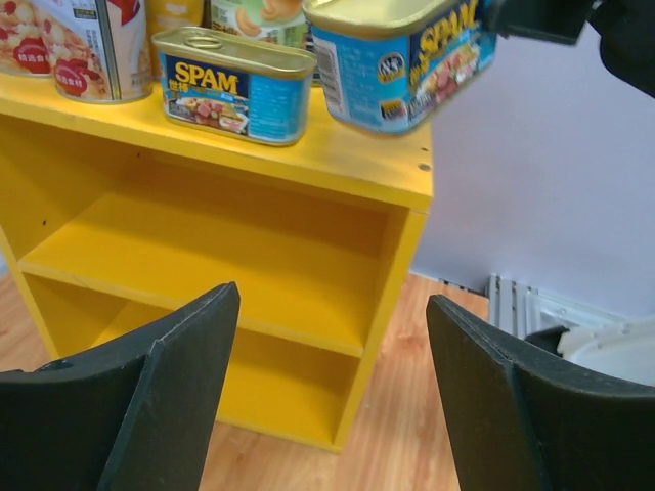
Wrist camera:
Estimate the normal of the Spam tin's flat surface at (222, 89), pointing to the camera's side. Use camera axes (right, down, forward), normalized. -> (-0.24, 0.56, -0.80)
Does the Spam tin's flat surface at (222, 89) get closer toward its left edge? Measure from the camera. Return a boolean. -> false
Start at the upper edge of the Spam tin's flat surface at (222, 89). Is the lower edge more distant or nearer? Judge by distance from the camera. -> more distant
